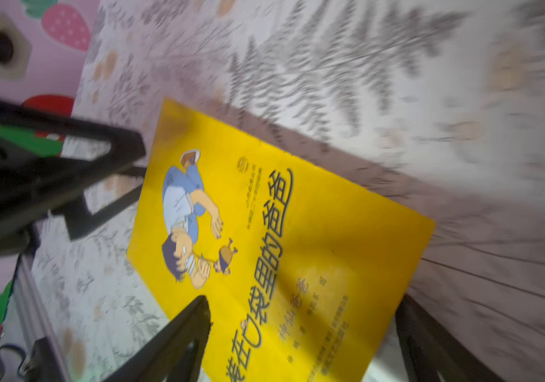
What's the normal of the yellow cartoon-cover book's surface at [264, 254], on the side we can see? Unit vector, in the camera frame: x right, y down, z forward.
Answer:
(-0.60, -0.05, -0.80)
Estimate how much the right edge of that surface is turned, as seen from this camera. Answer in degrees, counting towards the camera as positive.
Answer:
40
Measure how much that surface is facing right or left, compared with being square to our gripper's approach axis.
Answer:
34° left.
